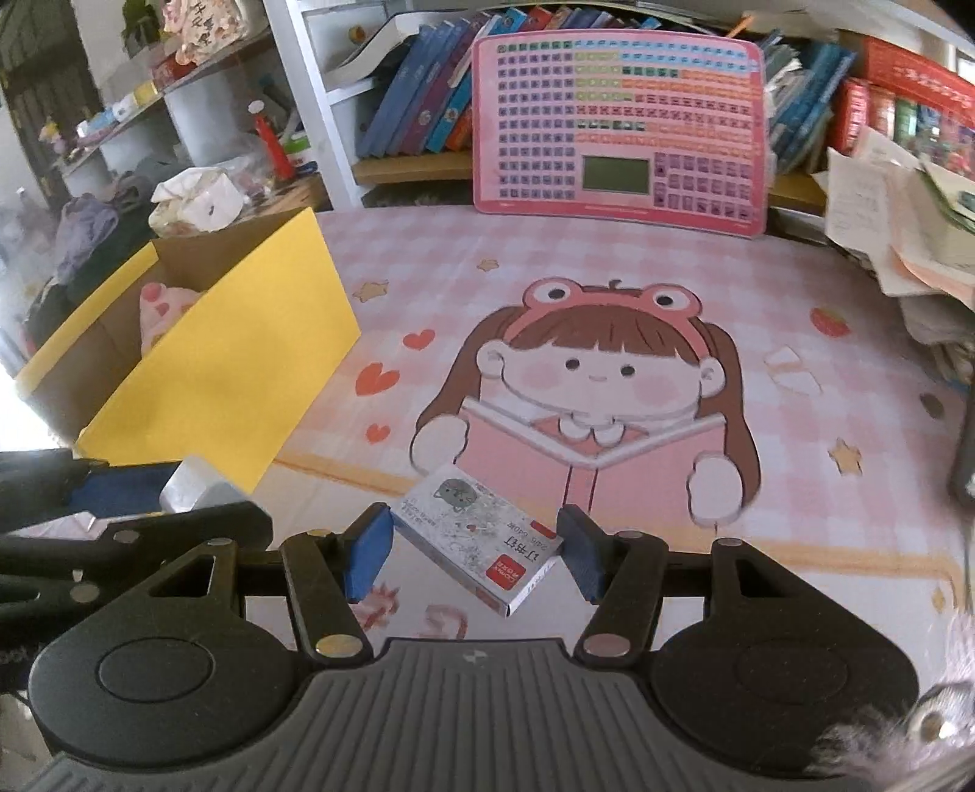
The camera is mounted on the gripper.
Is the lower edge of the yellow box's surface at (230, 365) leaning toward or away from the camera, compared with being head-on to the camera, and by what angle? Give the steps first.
Normal (right, down, forward): [0.94, 0.14, -0.32]
Result: 7° away.
